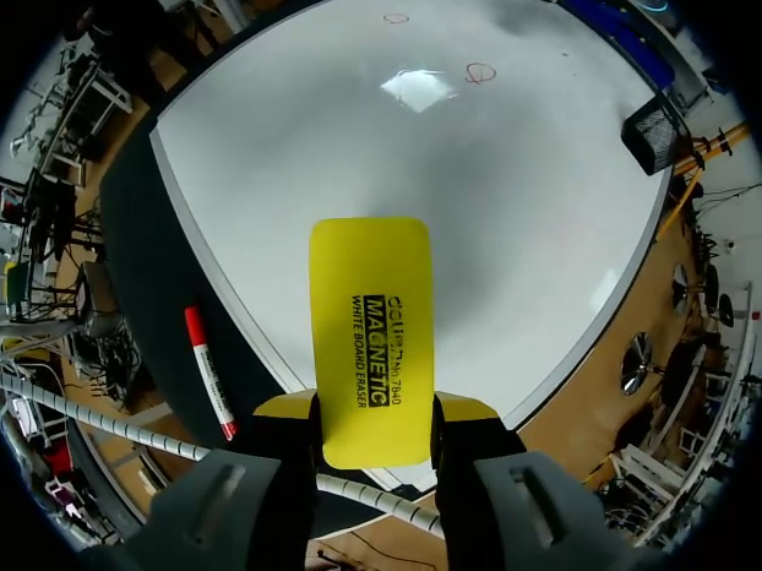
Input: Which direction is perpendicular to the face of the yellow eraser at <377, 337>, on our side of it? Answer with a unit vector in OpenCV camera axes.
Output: x=0.11, y=-0.13, z=-0.99
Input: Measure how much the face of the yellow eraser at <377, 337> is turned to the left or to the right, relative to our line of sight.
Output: 5 deg right
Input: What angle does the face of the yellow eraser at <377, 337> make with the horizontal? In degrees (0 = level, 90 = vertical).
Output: 11 deg
